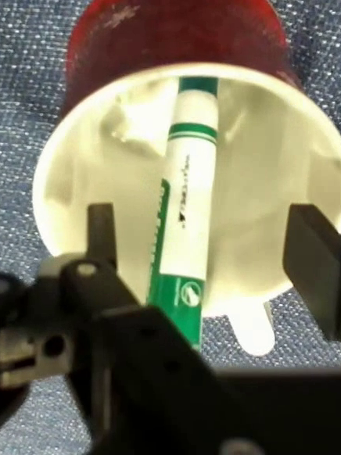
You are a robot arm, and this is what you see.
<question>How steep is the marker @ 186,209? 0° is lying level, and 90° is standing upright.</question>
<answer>53 degrees.</answer>
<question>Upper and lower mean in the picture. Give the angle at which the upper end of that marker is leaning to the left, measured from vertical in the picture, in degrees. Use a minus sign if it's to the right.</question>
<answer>-6</answer>
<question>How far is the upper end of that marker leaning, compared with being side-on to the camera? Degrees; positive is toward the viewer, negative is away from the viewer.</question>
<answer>-16</answer>
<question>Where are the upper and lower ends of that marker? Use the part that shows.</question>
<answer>200,77 and 171,343</answer>
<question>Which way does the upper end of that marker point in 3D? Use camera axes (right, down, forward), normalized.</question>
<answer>x=0.12, y=-0.97, z=0.23</answer>
